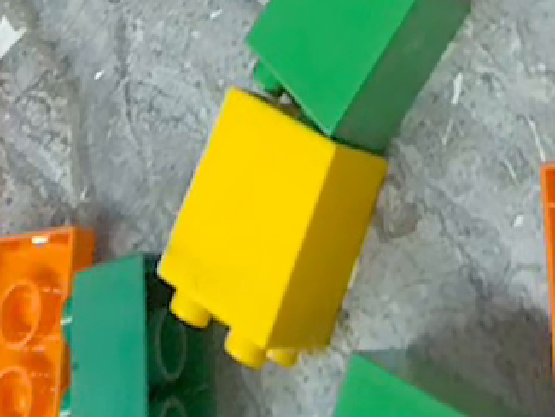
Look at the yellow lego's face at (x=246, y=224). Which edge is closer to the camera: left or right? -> Right.
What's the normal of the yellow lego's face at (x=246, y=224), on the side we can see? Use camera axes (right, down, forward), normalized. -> (-0.46, -0.07, -0.88)
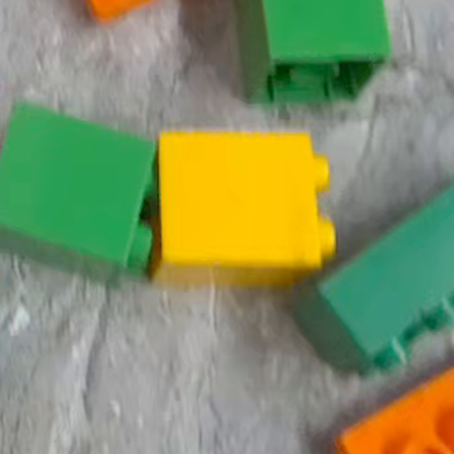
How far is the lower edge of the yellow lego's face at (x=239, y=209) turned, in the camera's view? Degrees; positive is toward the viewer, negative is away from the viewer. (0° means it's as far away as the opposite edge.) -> 12
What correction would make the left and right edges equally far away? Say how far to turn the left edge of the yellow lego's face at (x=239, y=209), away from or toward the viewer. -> Turn it 11° away from the viewer.
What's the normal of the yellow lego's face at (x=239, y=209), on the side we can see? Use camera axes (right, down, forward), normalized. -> (0.17, -0.19, -0.97)
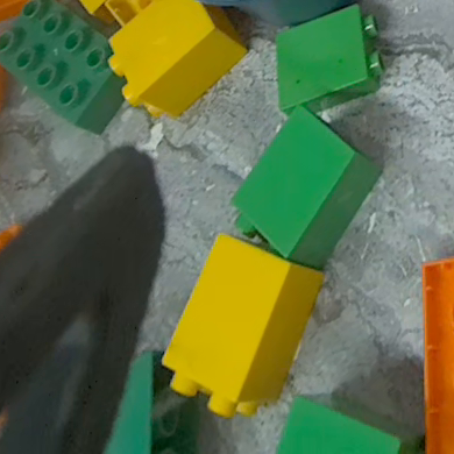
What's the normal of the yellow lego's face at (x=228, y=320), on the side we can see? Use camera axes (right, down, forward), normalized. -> (-0.47, -0.16, -0.87)
